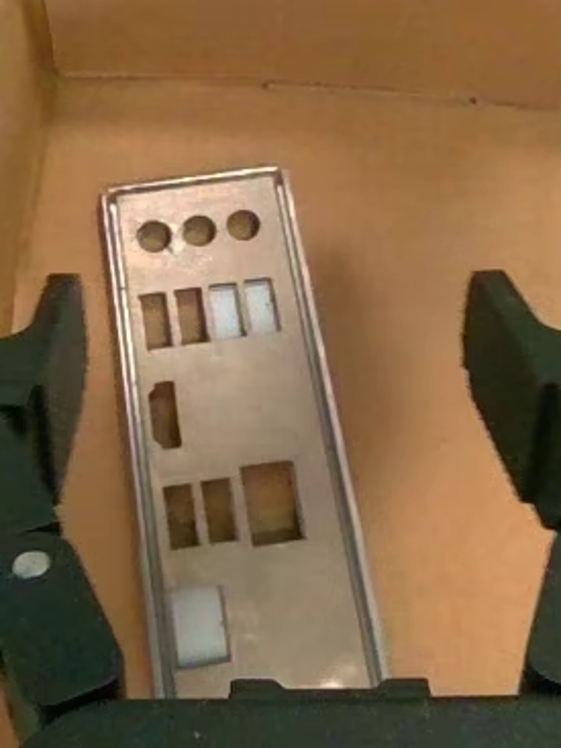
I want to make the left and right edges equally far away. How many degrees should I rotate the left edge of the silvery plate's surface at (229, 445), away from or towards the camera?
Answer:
Turn it 3 degrees away from the camera.
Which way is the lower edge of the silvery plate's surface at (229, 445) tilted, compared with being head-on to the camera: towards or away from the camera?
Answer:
Towards.
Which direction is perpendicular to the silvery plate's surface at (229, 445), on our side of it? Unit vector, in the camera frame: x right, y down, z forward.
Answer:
x=0.10, y=-0.25, z=-0.96
